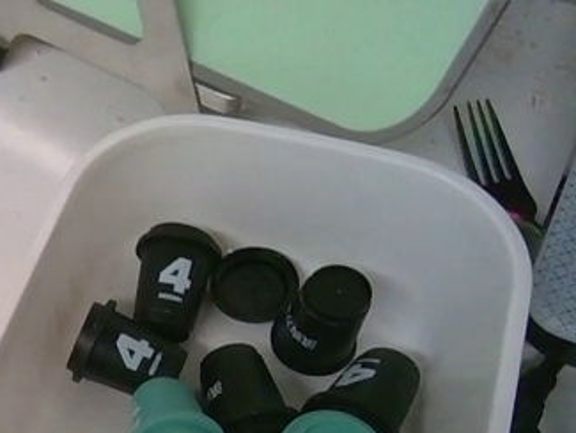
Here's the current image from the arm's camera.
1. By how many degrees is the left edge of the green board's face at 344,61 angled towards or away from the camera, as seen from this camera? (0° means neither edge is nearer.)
16 degrees away
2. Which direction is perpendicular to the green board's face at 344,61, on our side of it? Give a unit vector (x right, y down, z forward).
(-0.32, 0.21, -0.92)
